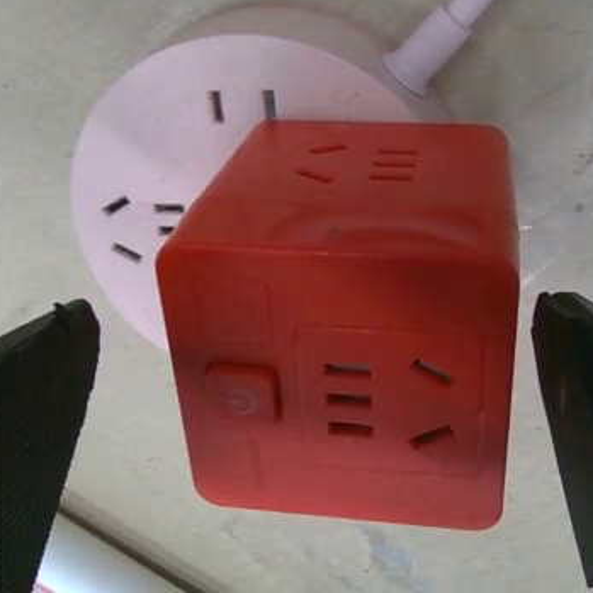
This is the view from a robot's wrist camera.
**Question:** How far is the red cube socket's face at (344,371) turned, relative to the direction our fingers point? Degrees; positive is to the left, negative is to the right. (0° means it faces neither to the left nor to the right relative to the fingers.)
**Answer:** 11

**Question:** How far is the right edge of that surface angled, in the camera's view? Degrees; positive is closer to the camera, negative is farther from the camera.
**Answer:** 13

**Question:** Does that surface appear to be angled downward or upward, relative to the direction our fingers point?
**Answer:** upward

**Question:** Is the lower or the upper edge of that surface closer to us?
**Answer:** the upper edge

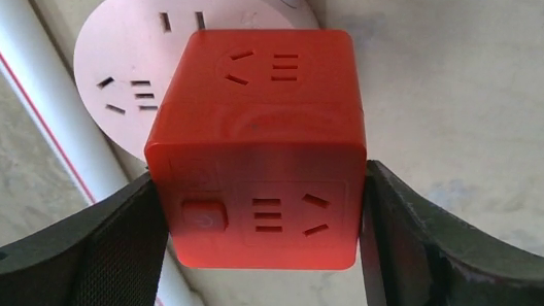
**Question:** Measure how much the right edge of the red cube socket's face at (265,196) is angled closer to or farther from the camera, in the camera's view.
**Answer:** 5° closer to the camera

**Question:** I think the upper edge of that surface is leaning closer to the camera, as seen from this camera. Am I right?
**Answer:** yes

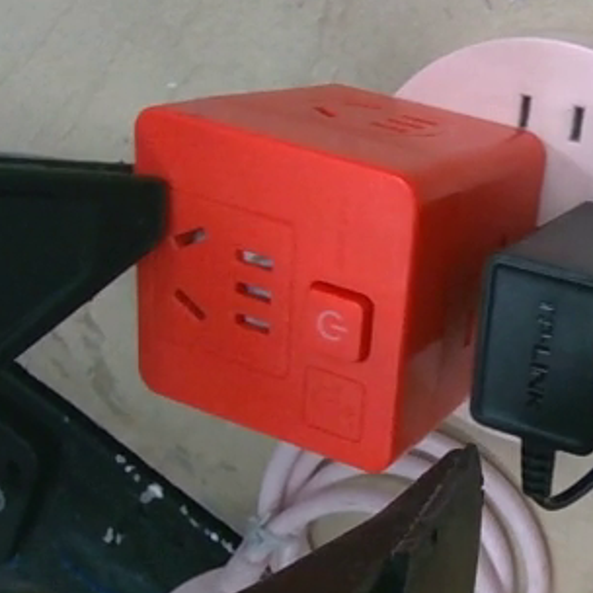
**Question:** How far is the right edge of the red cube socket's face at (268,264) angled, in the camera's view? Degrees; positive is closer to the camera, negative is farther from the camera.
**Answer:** 39

